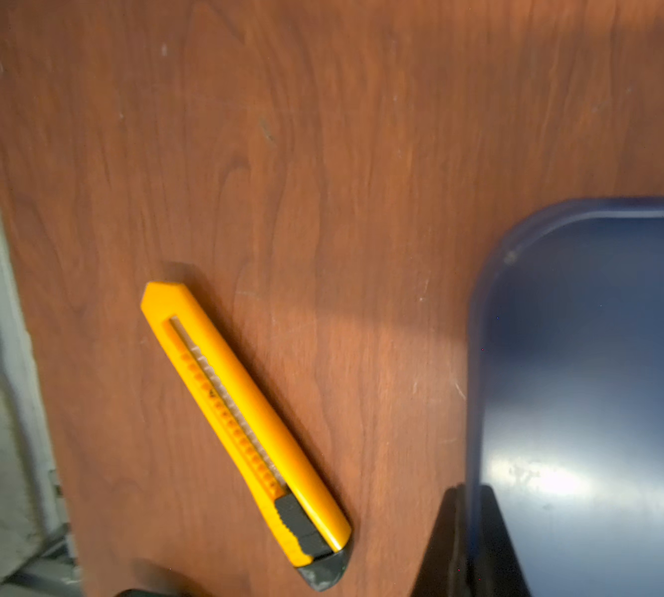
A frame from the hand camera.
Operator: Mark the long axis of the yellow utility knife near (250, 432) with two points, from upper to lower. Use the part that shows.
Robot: (154, 281) and (342, 576)
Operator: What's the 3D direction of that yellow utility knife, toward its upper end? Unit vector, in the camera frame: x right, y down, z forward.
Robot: (-0.48, -0.88, 0.04)
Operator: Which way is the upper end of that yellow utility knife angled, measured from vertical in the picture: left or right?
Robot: left
